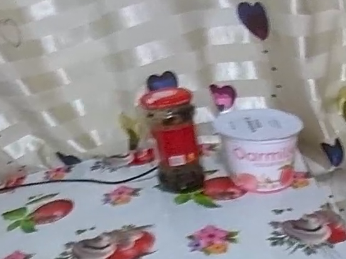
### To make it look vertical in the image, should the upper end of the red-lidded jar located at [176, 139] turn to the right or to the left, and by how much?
turn it 11° to the right

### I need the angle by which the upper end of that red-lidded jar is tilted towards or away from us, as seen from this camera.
23° towards us

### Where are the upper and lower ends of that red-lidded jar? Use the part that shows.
[165, 88] and [185, 191]

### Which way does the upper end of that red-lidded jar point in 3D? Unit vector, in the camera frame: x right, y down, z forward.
(-0.16, -0.92, -0.36)

